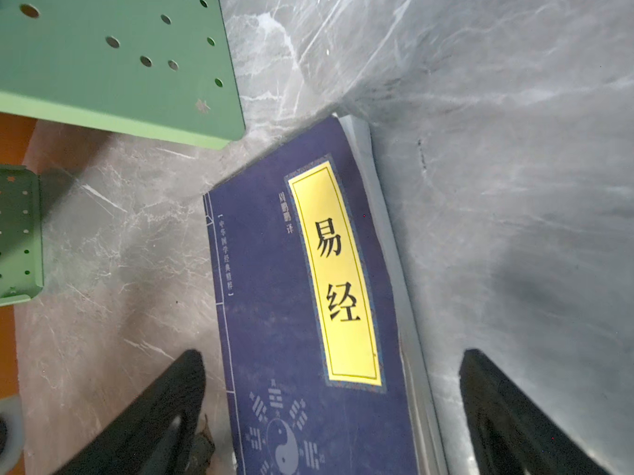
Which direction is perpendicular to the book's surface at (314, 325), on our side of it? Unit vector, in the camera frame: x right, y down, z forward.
[-0.63, 0.10, -0.77]
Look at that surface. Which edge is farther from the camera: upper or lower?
The lower edge
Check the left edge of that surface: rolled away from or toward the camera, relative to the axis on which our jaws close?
Away from the camera
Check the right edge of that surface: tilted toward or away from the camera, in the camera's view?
Toward the camera
